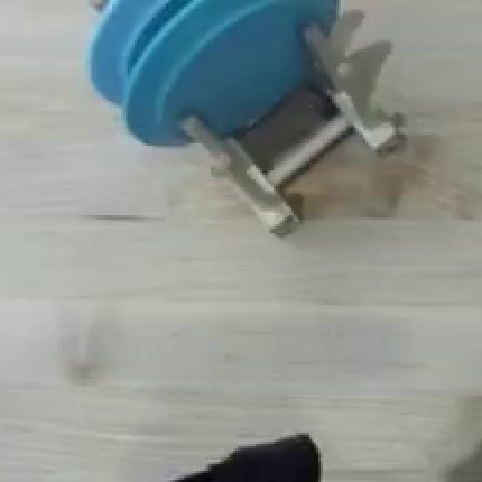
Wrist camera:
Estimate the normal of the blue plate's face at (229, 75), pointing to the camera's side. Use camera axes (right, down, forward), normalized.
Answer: x=0.57, y=0.77, z=-0.30
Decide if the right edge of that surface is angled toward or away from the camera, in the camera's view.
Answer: Away
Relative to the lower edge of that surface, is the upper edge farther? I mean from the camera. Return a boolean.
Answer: False
